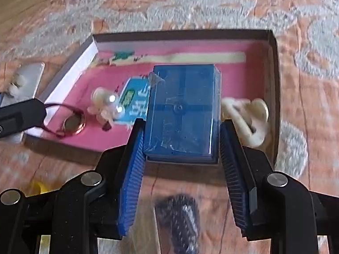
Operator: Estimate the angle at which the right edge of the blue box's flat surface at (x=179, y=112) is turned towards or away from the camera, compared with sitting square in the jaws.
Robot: towards the camera by 8 degrees
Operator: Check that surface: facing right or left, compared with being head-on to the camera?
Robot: left
